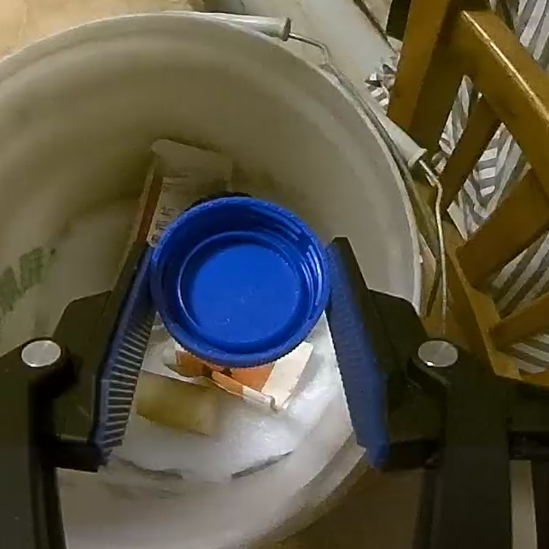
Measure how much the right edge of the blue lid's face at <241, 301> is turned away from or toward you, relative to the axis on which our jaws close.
Toward by 3 degrees
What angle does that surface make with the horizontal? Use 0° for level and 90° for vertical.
8 degrees
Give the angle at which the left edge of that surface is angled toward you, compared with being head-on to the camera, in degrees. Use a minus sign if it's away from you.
-3
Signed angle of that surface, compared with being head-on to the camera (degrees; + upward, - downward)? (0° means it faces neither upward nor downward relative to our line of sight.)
13
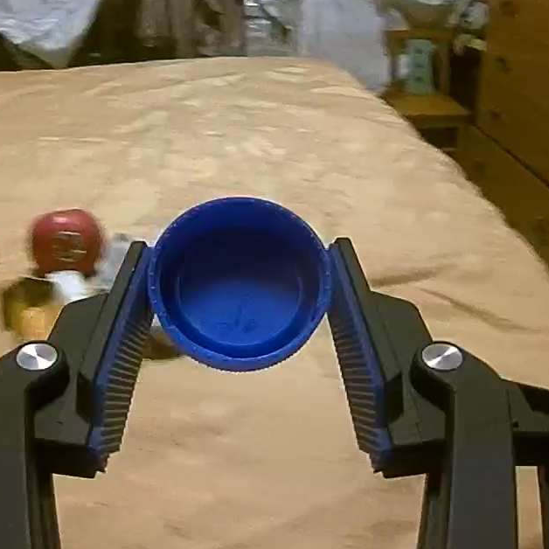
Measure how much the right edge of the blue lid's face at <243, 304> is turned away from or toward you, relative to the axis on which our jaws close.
Toward by 1 degree
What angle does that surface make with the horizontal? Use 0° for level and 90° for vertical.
35 degrees
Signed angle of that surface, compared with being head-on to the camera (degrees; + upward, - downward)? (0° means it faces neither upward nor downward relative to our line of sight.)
18
